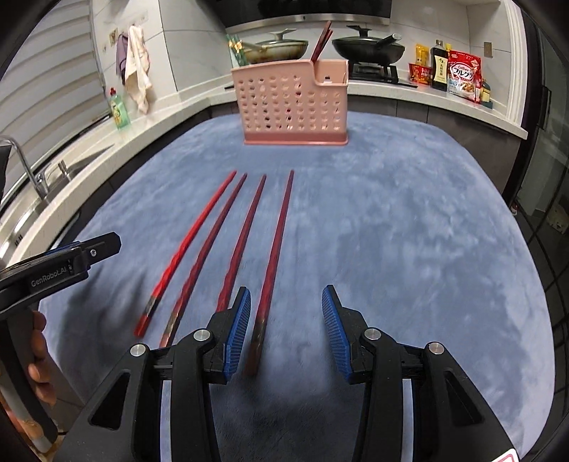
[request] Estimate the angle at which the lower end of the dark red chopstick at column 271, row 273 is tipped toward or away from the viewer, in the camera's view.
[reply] 42° toward
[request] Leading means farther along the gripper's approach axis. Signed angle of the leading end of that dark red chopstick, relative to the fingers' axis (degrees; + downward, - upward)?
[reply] -33
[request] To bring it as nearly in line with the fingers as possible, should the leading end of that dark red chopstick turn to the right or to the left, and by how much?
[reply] turn it 9° left
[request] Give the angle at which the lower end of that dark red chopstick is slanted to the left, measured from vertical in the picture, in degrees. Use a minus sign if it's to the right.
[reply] 12
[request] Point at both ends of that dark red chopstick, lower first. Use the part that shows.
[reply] column 250, row 375 and column 293, row 170
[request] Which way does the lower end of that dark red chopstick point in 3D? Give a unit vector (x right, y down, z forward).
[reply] [-0.14, 0.71, -0.69]
